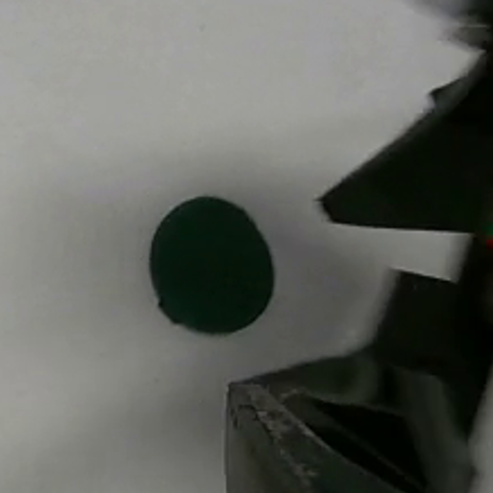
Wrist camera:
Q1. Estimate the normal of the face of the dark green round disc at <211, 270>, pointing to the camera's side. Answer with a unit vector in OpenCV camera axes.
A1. x=0.55, y=-0.16, z=-0.82

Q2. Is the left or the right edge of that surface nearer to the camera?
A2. left

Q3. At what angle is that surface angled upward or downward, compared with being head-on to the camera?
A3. 9° up

